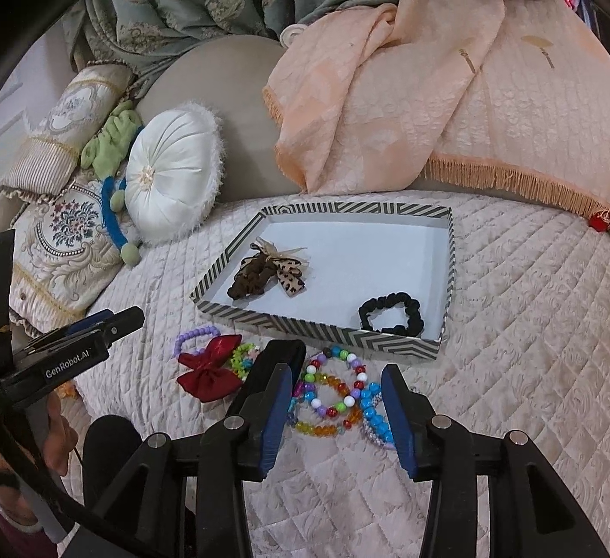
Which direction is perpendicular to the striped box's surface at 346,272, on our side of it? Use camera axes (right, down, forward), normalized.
(-0.30, -0.70, -0.65)

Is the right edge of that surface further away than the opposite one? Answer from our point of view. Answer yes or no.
No.

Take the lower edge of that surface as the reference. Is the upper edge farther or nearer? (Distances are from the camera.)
Farther.

